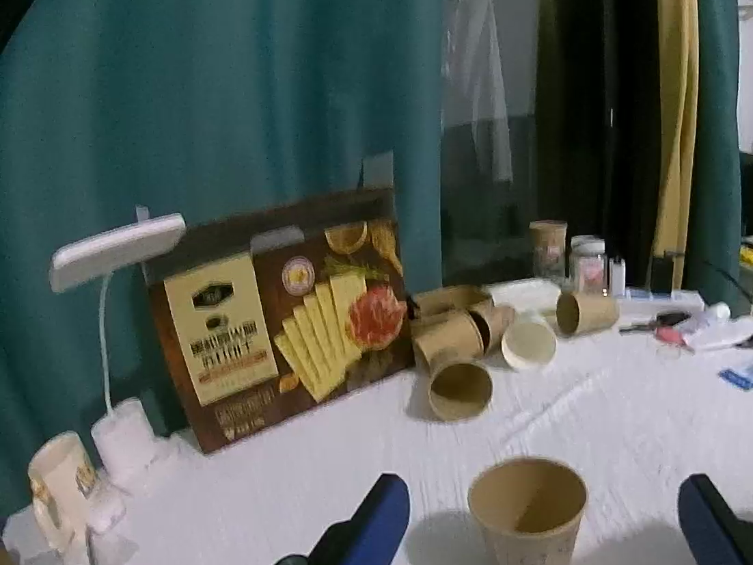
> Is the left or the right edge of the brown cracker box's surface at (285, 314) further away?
right
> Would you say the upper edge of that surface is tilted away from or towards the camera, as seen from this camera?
towards
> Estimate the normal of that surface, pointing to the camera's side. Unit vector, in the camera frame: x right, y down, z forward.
[0.42, 0.14, -0.89]
